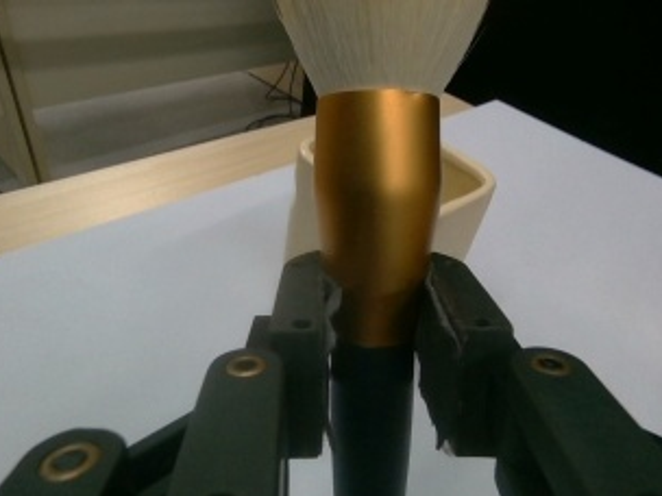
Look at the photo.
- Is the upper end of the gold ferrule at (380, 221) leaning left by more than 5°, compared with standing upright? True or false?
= true
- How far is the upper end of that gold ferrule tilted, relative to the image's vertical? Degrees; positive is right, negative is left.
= 0
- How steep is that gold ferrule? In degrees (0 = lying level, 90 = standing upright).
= 53°
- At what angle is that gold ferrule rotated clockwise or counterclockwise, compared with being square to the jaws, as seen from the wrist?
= 0°
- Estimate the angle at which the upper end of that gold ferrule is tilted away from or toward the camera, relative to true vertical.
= 33° away
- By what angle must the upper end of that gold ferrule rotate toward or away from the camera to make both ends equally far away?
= turn it 1° away from the camera
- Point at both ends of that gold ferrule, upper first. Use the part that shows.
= (380, 90) and (379, 347)
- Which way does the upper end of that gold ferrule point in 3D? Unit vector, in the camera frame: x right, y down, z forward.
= x=-0.01, y=-1.00, z=-0.08
